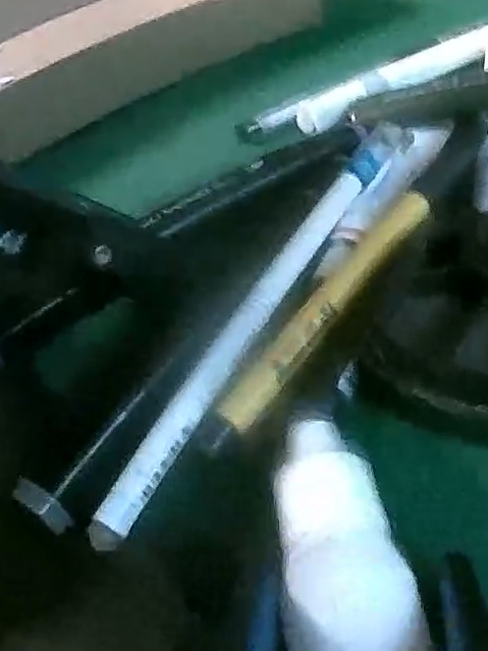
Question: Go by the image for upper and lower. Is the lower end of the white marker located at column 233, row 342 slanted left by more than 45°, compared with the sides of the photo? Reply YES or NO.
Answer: NO

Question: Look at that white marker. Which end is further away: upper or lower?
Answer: the upper end

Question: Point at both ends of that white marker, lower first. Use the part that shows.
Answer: column 96, row 549 and column 382, row 143

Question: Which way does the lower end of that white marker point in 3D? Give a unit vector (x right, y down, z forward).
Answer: x=-0.51, y=0.72, z=-0.47

